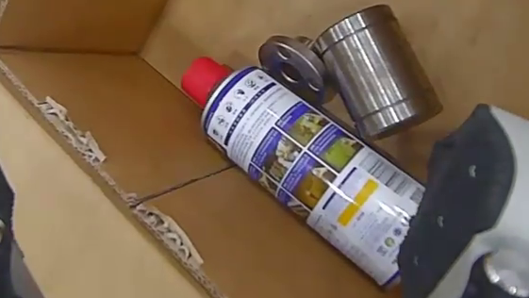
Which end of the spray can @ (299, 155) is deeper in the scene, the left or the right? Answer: Left.
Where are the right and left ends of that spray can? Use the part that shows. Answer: (417, 256) and (192, 65)
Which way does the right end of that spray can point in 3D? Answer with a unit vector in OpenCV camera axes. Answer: (0.73, 0.63, -0.25)
